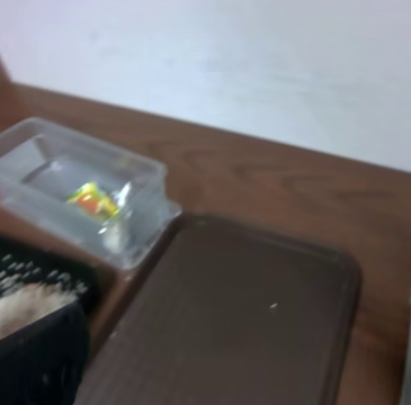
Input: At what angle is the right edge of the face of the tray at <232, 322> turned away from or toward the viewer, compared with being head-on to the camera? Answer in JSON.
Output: {"direction": "toward", "degrees": 6}
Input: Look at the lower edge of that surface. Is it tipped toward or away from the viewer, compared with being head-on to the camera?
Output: toward
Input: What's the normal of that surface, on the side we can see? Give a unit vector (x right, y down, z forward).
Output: (-0.14, -0.68, -0.72)
